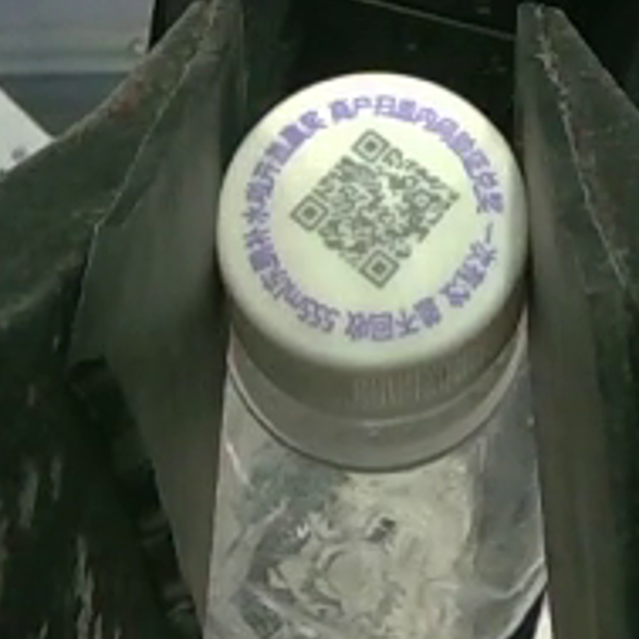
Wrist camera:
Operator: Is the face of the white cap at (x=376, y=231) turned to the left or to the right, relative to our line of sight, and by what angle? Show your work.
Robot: Normal (right, down, forward): [-0.04, -0.30, -0.95]
Result: 0°
